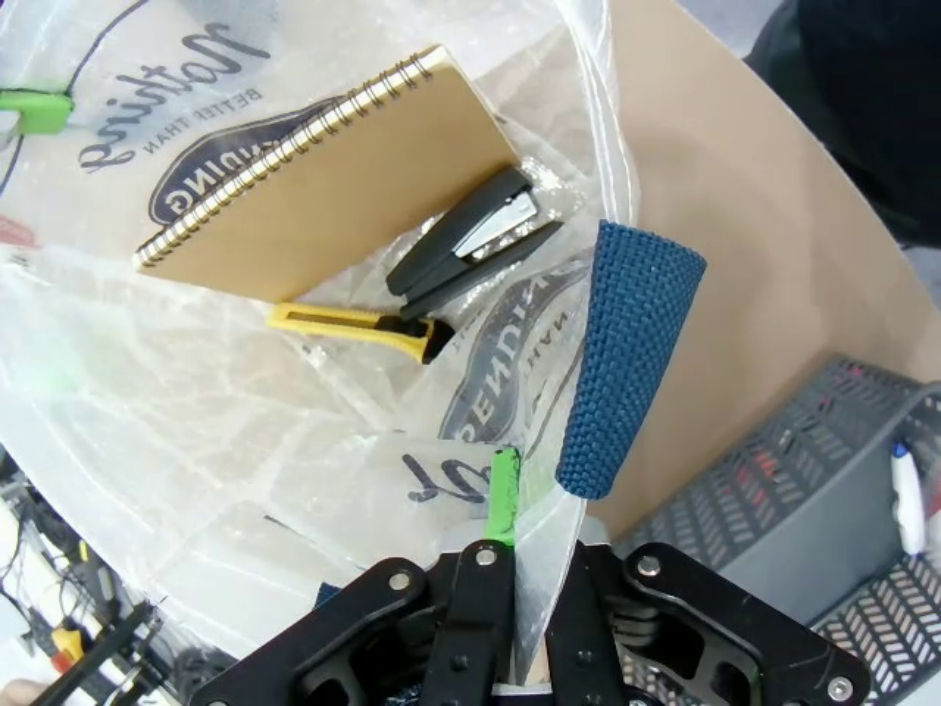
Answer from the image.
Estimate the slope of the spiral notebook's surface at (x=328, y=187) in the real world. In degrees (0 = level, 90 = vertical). 74°.
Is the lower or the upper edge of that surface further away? The lower edge.
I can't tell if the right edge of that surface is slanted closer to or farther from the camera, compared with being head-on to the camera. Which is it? Farther.
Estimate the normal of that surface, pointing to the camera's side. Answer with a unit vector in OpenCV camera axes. (0.35, 0.92, -0.16)
